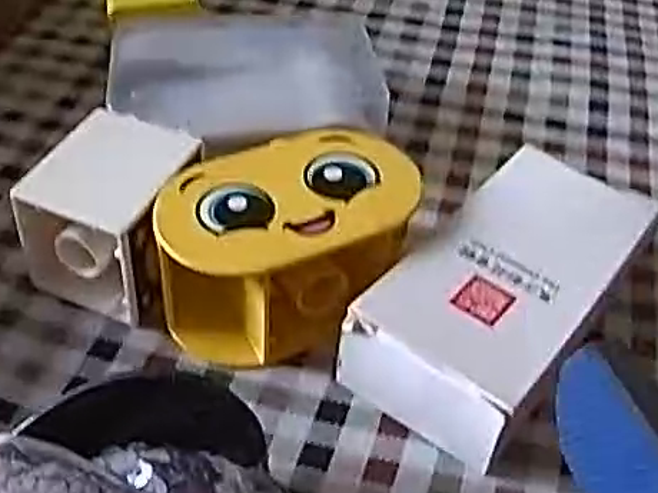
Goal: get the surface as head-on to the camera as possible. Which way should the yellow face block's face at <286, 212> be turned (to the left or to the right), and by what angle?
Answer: turn it left by 1°
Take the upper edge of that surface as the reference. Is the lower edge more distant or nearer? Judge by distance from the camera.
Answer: nearer
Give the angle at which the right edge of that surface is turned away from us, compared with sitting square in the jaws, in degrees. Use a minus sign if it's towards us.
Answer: -1
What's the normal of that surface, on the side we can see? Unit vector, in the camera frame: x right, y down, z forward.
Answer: [0.05, -0.71, -0.70]
